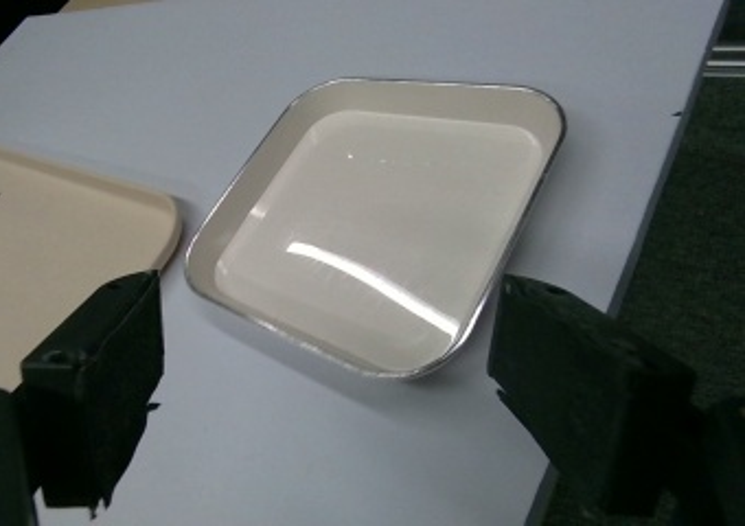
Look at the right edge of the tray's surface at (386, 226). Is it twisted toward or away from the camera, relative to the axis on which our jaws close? Toward the camera.
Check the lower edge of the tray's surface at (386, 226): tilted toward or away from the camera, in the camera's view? Toward the camera.
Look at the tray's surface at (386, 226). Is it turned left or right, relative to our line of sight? Left.
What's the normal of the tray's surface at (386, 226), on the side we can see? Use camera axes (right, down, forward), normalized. (-0.28, -0.51, -0.81)
